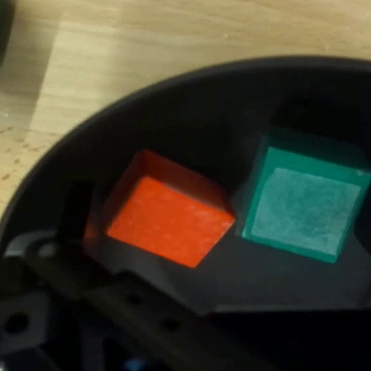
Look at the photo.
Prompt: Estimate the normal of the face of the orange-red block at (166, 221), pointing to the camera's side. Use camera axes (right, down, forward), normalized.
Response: [0.00, 0.51, -0.86]

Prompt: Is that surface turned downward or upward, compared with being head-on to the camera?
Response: down

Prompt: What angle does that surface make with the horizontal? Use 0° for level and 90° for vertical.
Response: 10 degrees

